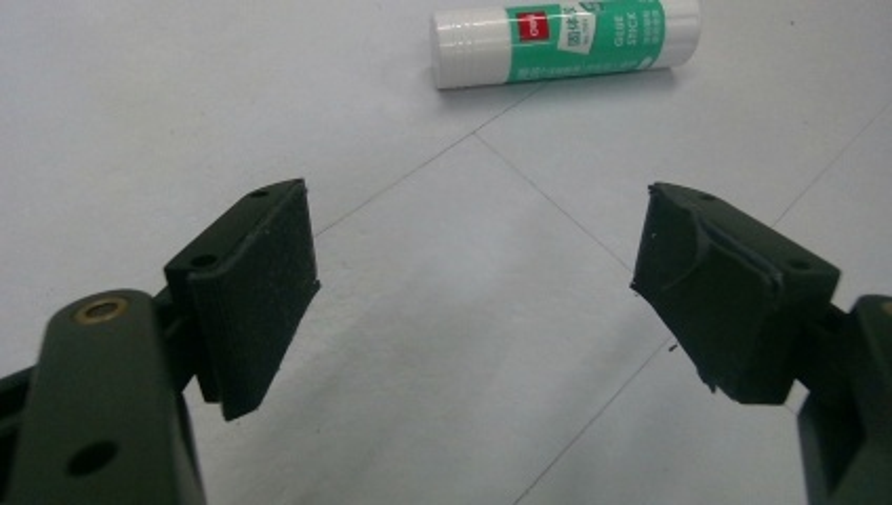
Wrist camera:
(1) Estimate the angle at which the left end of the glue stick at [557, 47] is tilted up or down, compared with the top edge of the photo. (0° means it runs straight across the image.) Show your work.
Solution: Ends: left [432, 52]; right [698, 42]
Result: 2° down
